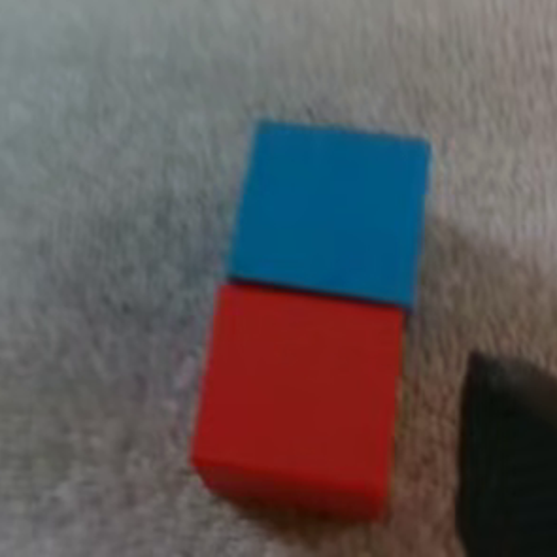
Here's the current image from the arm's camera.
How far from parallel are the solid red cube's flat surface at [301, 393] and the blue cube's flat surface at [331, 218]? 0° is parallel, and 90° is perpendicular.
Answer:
1°
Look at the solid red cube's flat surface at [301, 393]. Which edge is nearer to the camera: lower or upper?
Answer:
The lower edge
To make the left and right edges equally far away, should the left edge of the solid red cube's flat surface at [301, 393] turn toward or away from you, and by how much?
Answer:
Turn it toward me by 1°
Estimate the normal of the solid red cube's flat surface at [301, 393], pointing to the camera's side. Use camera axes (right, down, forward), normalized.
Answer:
[-0.03, -0.36, -0.93]
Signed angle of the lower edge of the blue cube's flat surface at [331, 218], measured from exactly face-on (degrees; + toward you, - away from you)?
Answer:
24
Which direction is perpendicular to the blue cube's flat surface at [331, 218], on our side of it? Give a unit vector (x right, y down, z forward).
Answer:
[-0.02, -0.37, -0.93]
